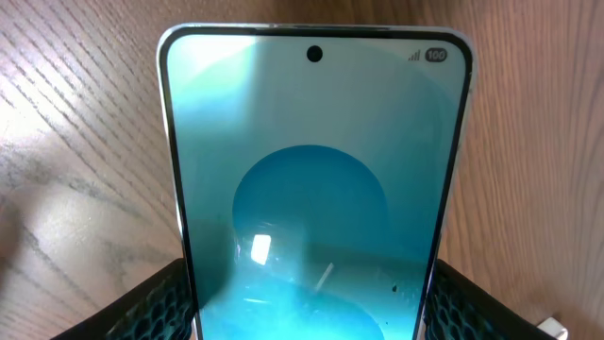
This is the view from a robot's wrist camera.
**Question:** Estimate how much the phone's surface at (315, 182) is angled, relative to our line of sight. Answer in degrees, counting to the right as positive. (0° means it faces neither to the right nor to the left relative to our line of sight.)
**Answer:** 0

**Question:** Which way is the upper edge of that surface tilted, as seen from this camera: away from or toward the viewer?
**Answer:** toward the viewer

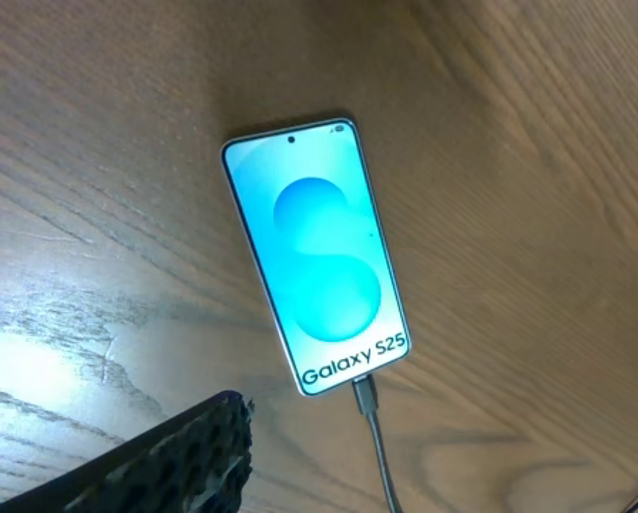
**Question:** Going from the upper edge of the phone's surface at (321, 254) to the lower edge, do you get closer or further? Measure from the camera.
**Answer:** further

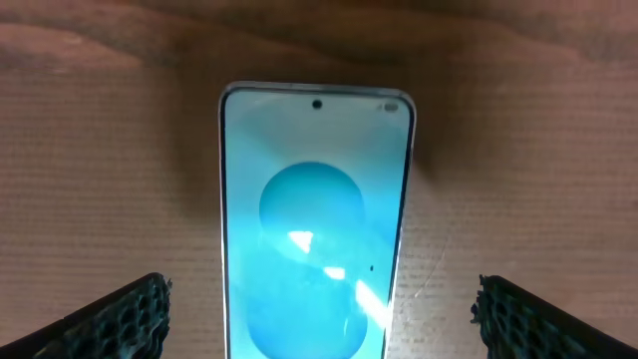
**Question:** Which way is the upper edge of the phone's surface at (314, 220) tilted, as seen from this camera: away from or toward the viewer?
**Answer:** toward the viewer

